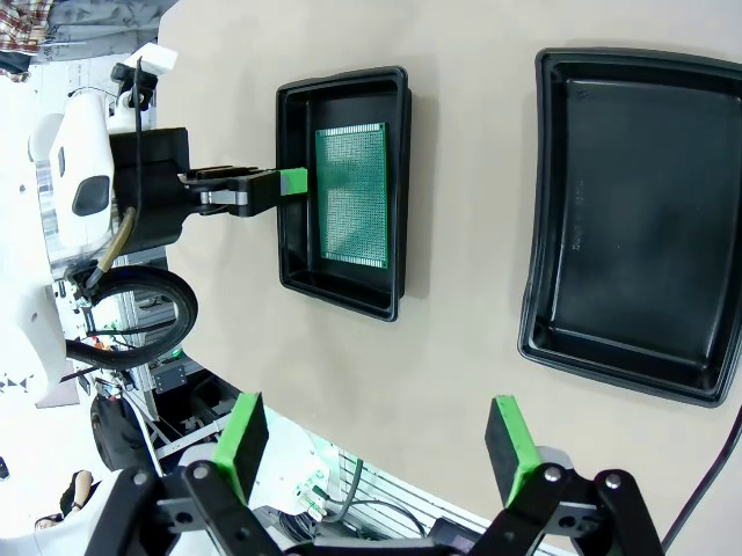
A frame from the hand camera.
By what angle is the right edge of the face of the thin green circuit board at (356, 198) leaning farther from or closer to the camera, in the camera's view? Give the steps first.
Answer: Normal (right, down, forward): [-0.64, 0.22, -0.74]
Result: Closer by 42 degrees
